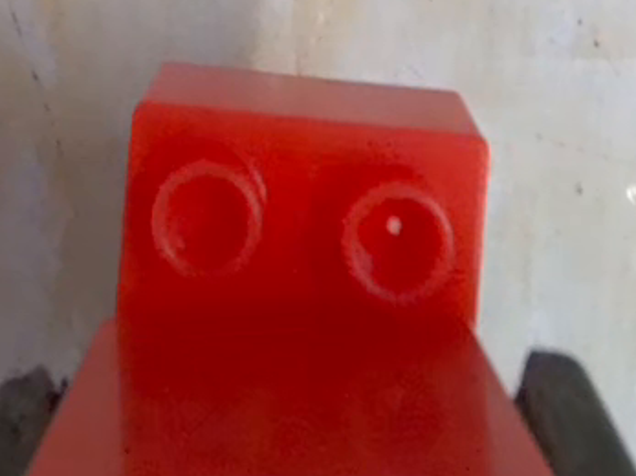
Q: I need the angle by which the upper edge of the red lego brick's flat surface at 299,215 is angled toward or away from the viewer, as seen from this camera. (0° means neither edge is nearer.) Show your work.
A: Normal (right, down, forward): x=0.08, y=0.11, z=-0.99
Result: 6° toward the viewer.
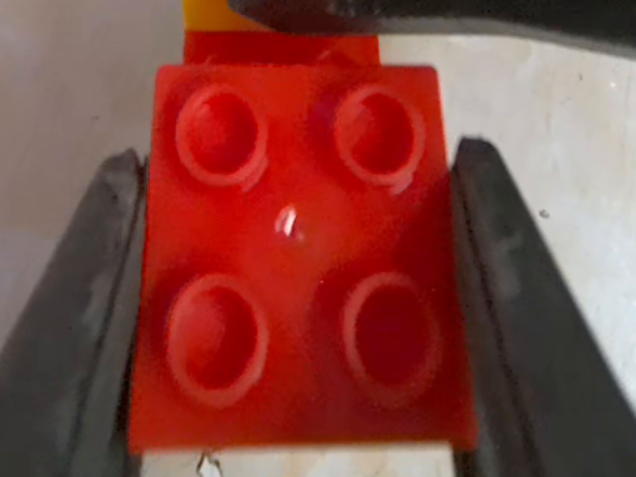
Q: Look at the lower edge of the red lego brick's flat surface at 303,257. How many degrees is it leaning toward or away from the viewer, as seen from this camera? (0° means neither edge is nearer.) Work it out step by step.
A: Normal (right, down, forward): x=0.08, y=-0.07, z=-0.99
Result: 3° toward the viewer.
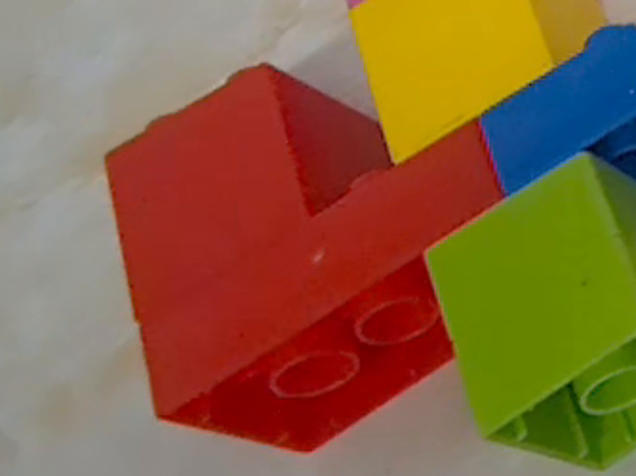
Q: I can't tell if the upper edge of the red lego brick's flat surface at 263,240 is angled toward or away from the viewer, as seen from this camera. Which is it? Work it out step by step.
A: Normal (right, down, forward): x=-0.64, y=-0.35, z=-0.68
Result: Away from the viewer.
